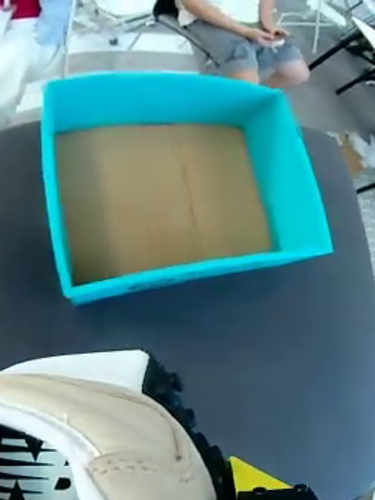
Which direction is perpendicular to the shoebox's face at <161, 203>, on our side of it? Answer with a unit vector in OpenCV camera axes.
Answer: [0.34, -0.22, -0.92]
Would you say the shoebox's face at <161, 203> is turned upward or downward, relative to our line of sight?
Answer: Up
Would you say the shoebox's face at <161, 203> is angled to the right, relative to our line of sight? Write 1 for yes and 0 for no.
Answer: 1
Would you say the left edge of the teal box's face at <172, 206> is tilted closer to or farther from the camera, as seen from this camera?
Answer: Closer
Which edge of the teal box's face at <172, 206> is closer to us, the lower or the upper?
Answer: Lower
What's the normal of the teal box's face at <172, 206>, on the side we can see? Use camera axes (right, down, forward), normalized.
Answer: [0.34, -0.22, -0.92]
